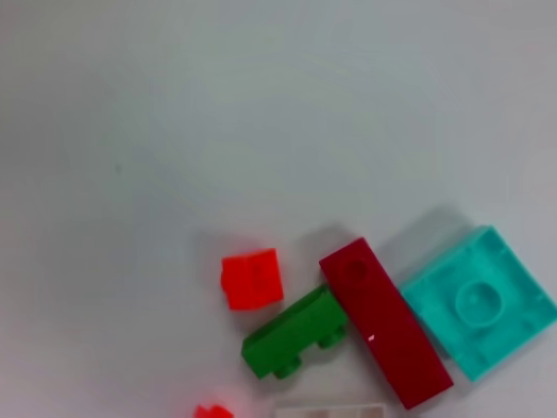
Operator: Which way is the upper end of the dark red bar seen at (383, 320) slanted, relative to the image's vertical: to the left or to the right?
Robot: left
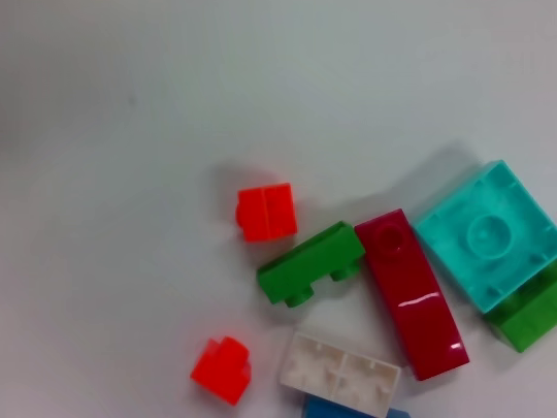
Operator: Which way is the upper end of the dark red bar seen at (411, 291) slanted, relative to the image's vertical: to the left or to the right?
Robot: left
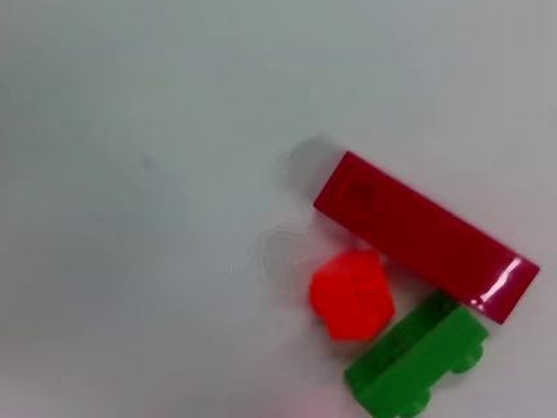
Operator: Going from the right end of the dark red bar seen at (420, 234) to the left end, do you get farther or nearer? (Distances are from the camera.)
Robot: nearer
